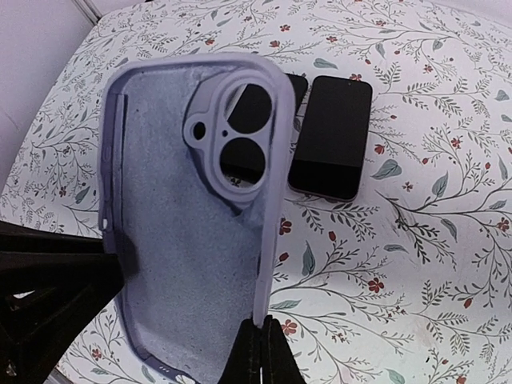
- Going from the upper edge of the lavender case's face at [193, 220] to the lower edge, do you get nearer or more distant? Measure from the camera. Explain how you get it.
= Normal (right, down, forward): (-0.34, 0.19, -0.92)
Result: more distant
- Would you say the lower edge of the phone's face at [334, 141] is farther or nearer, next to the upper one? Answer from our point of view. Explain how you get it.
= Normal (right, down, forward): (-0.22, -0.31, -0.92)
Result: nearer
